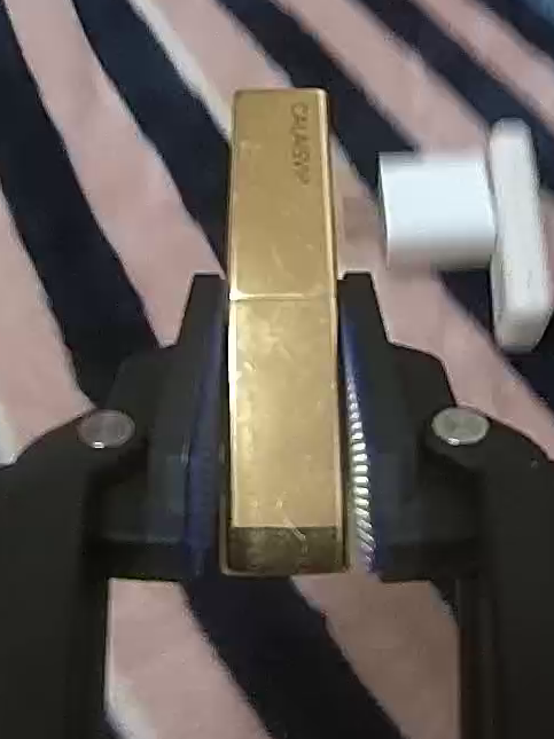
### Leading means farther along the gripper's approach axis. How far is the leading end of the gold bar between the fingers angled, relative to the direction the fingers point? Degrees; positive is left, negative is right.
0

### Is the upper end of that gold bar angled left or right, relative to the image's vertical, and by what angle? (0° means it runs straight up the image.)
left by 1 degree

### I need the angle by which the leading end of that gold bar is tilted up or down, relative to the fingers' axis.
up by 34 degrees

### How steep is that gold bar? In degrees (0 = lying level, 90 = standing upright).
3 degrees

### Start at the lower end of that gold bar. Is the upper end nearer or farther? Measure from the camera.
farther

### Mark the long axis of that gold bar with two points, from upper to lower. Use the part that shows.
(280, 90) and (286, 575)

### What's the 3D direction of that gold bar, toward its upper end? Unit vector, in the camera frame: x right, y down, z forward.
[-0.01, -0.94, 0.34]

